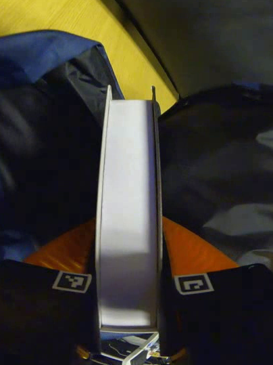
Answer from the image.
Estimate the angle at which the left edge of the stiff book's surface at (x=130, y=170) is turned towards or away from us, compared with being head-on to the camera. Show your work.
Normal (right, down, forward): x=0.07, y=-0.20, z=-0.98
Result: 3 deg towards
